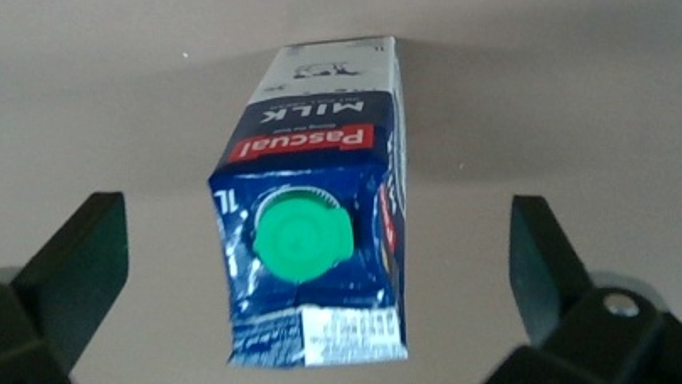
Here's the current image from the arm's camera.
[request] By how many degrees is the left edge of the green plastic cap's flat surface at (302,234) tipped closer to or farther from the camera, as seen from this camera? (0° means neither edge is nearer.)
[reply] Farther by 7°
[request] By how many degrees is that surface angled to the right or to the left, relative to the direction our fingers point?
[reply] Left by 2°
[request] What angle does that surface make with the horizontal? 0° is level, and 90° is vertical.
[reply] 5°
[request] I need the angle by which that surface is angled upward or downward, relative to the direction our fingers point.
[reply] 0°
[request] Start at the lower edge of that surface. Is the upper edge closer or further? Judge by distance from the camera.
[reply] Closer
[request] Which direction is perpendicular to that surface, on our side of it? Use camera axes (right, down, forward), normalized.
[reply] x=-0.06, y=0.39, z=-0.92
